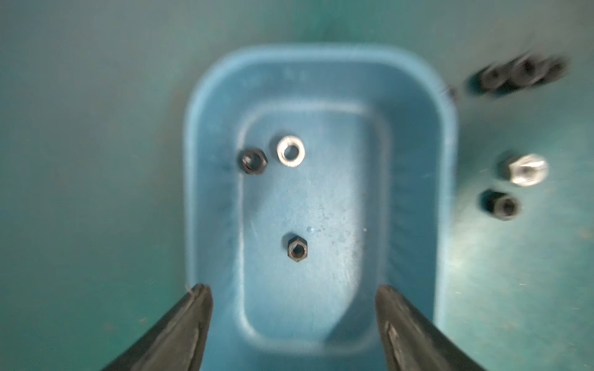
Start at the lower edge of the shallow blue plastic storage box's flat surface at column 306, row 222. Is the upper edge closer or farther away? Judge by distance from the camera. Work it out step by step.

Normal (right, down, forward): [-0.02, 0.10, -0.99]
Result: Closer

